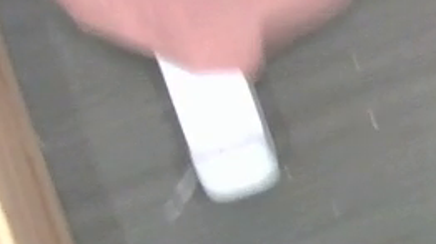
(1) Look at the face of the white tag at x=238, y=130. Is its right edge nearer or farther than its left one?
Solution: nearer
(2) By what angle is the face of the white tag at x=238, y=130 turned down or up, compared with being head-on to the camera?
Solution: 24° up
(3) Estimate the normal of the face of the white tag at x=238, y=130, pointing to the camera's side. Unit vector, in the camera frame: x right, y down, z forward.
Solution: [-0.20, -0.41, -0.89]
